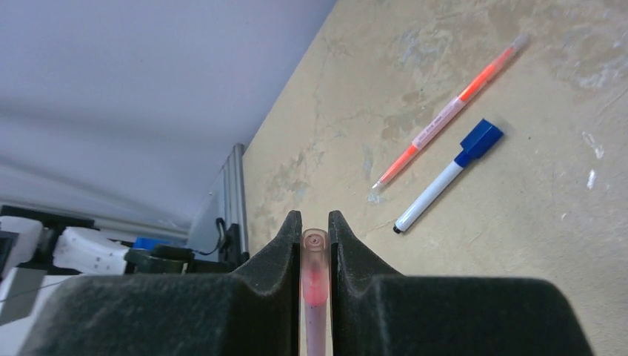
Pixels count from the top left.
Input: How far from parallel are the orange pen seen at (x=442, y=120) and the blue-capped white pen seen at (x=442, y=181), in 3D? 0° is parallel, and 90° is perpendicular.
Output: 5 degrees.
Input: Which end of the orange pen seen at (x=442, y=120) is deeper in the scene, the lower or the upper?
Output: Lower.
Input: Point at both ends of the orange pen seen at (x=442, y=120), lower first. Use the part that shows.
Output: (x=373, y=189) and (x=526, y=34)
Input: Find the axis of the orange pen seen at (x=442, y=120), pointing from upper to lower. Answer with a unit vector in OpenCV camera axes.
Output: (-0.54, 0.66, 0.52)
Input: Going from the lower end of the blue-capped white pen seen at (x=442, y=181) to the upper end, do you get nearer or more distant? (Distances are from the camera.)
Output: Nearer.
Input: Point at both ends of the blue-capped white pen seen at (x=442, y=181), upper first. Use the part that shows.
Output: (x=494, y=125) and (x=395, y=231)
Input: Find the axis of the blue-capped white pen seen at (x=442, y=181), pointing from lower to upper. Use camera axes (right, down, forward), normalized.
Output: (0.50, -0.73, -0.47)
